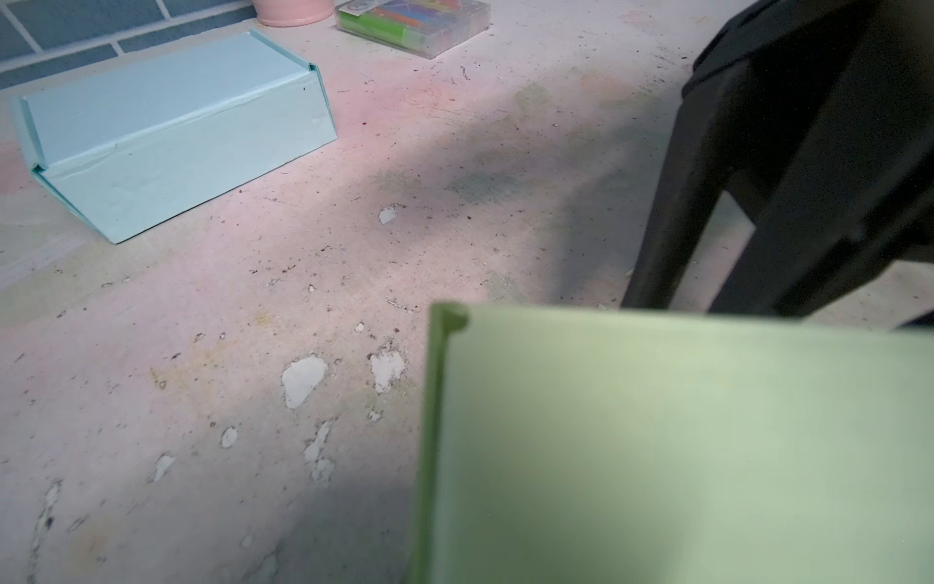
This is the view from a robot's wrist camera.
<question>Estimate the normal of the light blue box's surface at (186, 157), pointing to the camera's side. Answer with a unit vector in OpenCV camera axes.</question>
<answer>(0.70, 0.49, -0.52)</answer>
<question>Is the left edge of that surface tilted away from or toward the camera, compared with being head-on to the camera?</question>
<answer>toward the camera</answer>
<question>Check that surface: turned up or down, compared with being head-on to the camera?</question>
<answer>down</answer>
